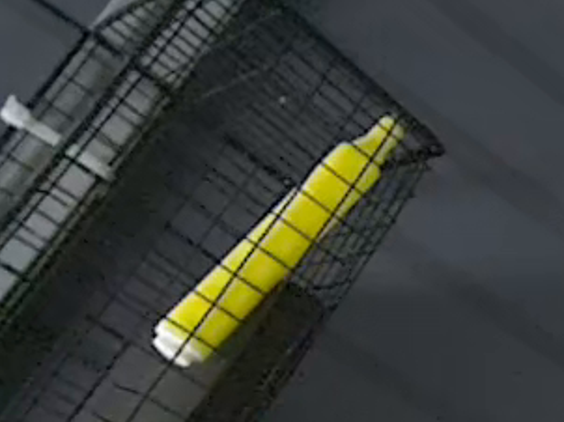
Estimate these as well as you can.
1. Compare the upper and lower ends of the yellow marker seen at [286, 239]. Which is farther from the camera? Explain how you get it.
Ends: upper [400, 123]; lower [166, 360]
Axis, lower to upper (right, down, forward): [0.64, -0.70, 0.31]
Result: Upper.
